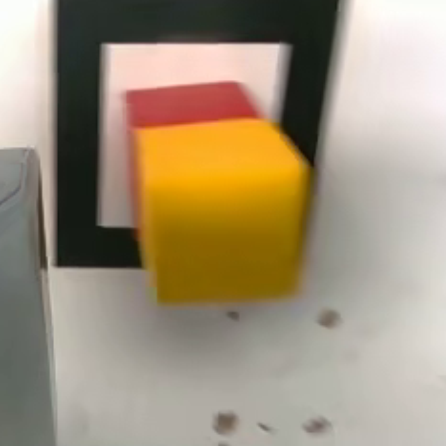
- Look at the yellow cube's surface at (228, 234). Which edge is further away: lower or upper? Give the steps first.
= Normal (right, down, forward): [0.16, 0.45, -0.88]
Result: lower
